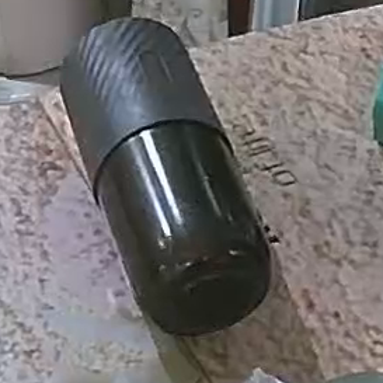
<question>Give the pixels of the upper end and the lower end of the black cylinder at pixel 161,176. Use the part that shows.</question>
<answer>109,21 and 215,331</answer>
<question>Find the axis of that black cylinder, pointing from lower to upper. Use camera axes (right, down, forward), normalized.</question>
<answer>[-0.28, -0.77, 0.58]</answer>
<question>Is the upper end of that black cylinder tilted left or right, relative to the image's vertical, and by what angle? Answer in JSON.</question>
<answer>{"direction": "left", "degrees": 19}</answer>
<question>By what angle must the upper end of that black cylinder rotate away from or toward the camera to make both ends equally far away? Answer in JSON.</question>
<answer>{"turn": "toward", "degrees": 38}</answer>
